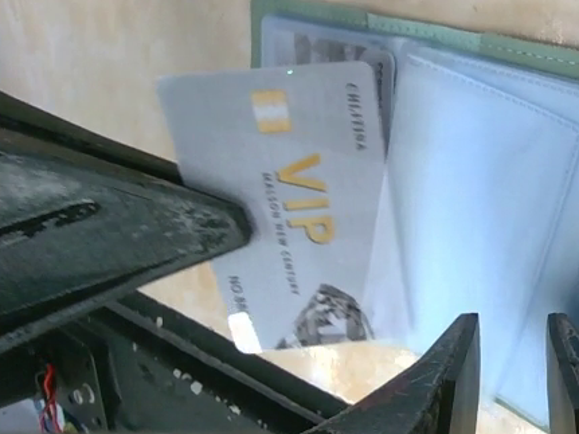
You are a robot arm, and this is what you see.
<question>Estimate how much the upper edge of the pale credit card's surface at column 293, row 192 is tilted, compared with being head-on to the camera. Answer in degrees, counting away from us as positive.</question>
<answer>-15</answer>
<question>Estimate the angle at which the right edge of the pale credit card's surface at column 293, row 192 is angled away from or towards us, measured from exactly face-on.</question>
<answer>towards by 4°</answer>
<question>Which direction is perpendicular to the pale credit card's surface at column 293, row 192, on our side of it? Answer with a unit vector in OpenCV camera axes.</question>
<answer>[-0.08, 0.30, -0.95]</answer>
